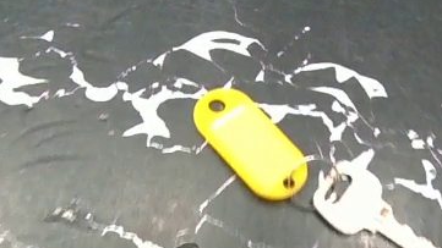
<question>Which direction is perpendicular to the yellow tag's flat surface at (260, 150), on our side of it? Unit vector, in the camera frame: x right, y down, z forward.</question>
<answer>(-0.05, -0.45, -0.89)</answer>
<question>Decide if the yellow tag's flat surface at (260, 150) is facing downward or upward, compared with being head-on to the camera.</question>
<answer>Up.</answer>
